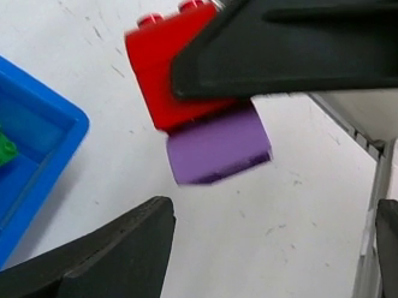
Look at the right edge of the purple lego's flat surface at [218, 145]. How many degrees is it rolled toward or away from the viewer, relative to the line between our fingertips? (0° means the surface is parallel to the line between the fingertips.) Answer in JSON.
{"direction": "toward", "degrees": 2}
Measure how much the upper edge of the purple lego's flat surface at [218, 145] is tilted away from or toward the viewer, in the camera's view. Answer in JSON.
{"direction": "away", "degrees": 19}
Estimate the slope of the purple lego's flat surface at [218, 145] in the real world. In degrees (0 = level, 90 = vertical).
45°
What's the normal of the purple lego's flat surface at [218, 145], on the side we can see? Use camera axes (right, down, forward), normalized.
x=-0.22, y=-0.31, z=-0.93
